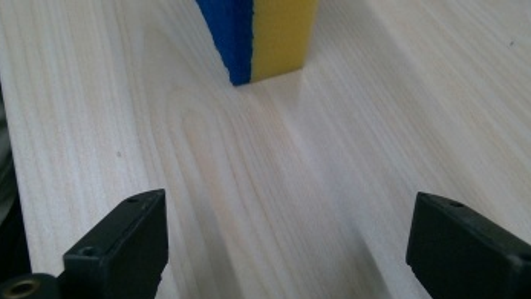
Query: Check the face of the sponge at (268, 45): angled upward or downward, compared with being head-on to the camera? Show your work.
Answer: Normal (right, down, forward): (0.35, 0.84, -0.42)
Result: down
